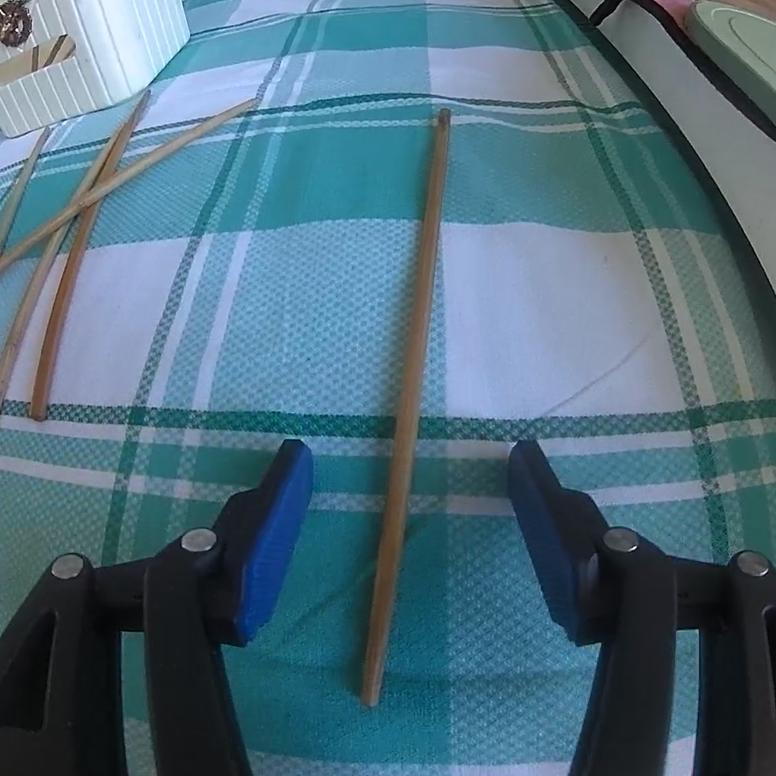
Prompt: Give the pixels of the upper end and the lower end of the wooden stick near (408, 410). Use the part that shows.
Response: (445, 109) and (369, 706)

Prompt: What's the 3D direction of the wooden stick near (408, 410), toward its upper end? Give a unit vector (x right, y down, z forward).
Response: (0.14, -0.89, 0.43)

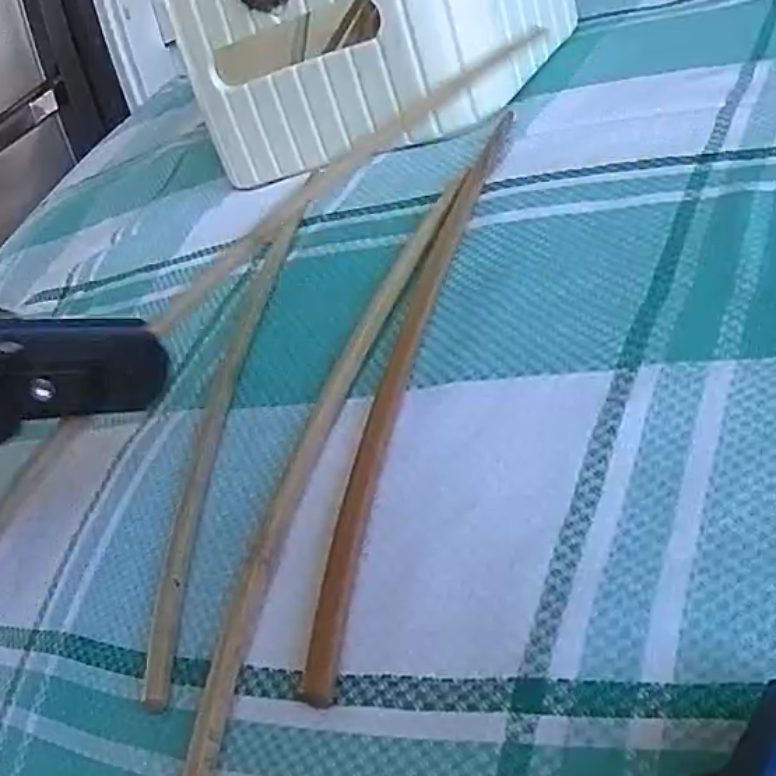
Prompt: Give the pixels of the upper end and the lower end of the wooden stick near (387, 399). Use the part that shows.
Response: (508, 108) and (314, 705)

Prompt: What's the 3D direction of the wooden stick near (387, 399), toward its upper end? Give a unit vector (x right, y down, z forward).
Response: (0.24, -0.67, 0.70)

